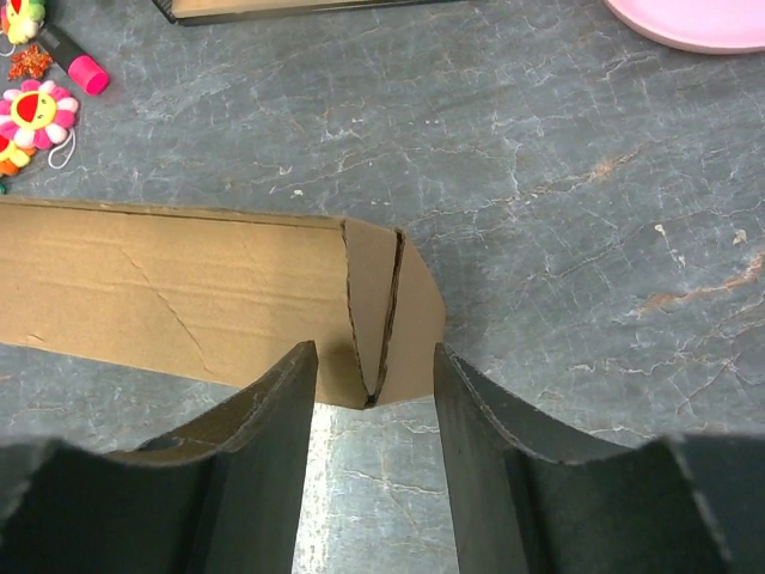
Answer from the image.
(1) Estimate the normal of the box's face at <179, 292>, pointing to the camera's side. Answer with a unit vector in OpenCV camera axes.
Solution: x=-0.24, y=-0.10, z=-0.97
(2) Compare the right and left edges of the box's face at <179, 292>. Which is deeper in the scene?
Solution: The left edge
